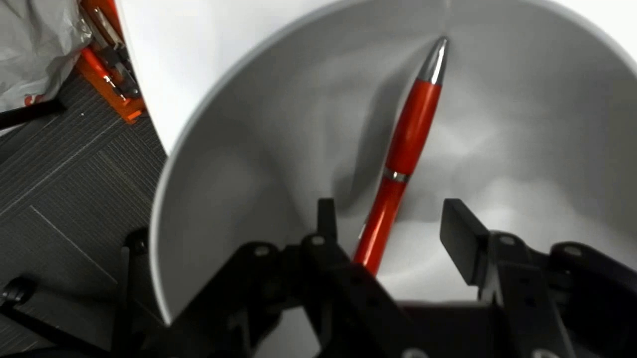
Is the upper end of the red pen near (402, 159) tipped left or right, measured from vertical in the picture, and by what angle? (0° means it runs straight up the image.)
right by 19 degrees

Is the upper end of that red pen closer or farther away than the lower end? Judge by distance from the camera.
closer

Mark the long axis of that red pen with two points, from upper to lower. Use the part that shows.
(444, 37) and (363, 272)

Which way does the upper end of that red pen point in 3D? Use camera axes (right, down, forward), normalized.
(0.22, -0.89, -0.40)

